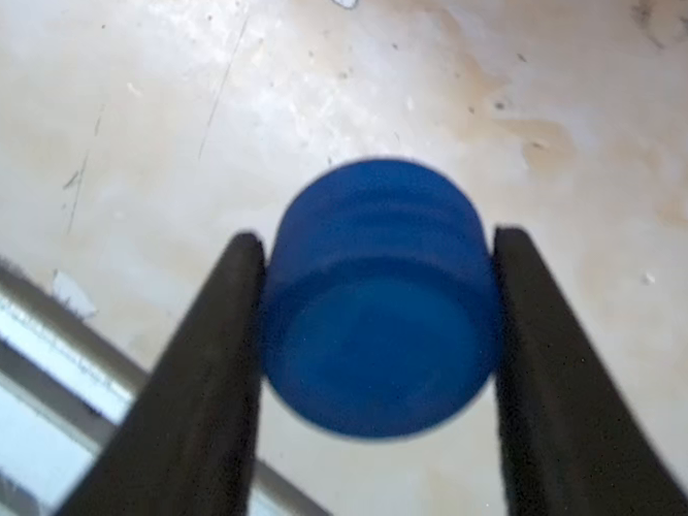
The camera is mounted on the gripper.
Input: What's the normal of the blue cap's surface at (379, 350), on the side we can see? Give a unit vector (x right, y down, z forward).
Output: [-0.07, 0.65, -0.76]
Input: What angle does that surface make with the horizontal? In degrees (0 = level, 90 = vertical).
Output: 7 degrees
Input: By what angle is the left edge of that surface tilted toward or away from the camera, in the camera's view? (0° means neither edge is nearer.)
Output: Away by 2 degrees
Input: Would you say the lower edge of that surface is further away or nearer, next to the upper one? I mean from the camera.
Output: Further away
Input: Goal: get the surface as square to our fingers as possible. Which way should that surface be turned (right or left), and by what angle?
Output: Turn it right by 1 degree
